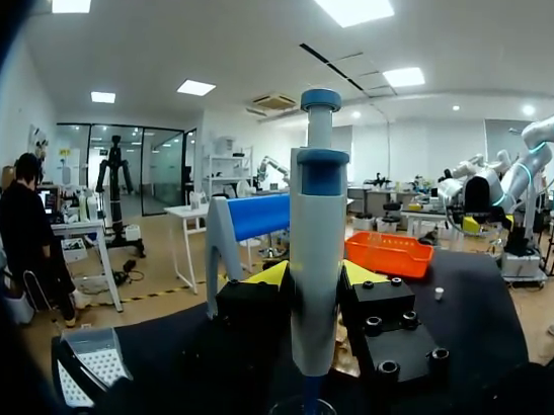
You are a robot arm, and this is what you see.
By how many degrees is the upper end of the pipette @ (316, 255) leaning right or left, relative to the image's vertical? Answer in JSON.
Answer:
{"direction": "right", "degrees": 2}
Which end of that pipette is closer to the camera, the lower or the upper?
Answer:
upper
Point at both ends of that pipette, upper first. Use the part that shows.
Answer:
(321, 89) and (309, 414)
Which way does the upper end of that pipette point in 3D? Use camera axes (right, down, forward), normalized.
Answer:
(0.03, -1.00, -0.09)
